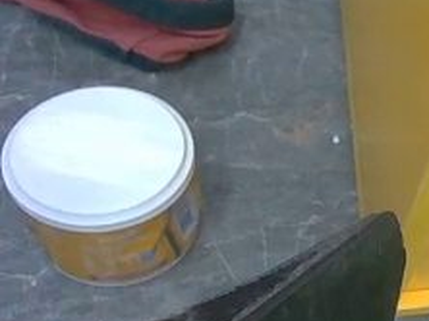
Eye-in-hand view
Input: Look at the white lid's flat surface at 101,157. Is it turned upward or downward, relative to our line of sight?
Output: up
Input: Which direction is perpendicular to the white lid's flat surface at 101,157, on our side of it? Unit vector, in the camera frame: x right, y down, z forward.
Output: x=-0.05, y=-0.45, z=-0.89
